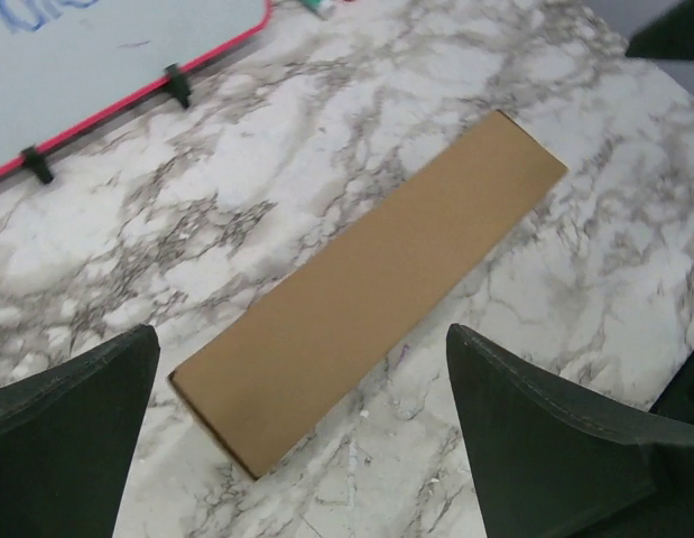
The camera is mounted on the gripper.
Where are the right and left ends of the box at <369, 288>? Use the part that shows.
<538, 139> and <207, 430>
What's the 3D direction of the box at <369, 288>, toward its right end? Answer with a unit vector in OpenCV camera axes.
(0.70, -0.59, 0.41)
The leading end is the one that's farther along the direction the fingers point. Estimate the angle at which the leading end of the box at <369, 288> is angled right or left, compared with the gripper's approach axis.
right by 47°
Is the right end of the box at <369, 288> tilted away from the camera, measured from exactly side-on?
yep
